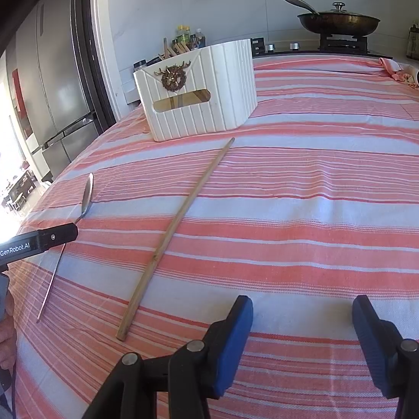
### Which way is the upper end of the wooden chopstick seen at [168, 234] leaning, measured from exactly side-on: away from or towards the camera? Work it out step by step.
Ends: upper [234, 137]; lower [120, 340]
Axis, lower to upper (right, down, forward): x=0.38, y=-0.68, z=0.62
Result: away from the camera

